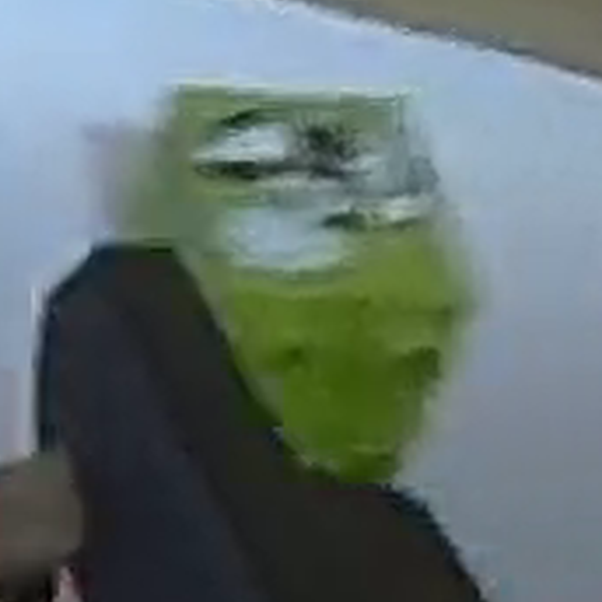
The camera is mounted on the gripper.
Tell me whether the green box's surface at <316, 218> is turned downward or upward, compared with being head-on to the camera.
Up.
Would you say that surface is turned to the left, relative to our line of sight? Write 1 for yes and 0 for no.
0
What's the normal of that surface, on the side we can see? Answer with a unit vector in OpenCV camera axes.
[0.27, -0.73, -0.62]
